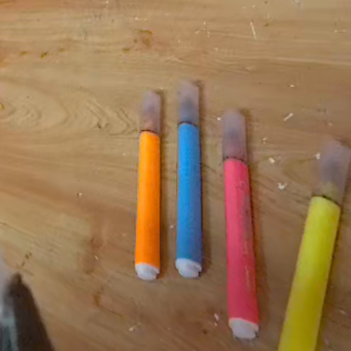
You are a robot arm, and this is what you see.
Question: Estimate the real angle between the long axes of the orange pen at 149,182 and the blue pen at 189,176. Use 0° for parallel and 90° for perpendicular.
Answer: 2°

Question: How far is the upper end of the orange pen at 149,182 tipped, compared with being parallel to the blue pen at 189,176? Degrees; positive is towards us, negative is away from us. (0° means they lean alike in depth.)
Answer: -1

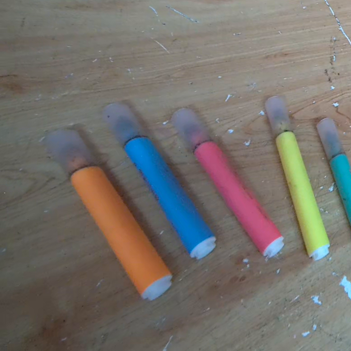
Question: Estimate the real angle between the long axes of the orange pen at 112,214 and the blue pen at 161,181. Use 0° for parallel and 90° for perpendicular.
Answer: 1°

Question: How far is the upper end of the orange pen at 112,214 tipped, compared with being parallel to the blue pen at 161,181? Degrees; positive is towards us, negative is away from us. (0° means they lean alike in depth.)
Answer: -1

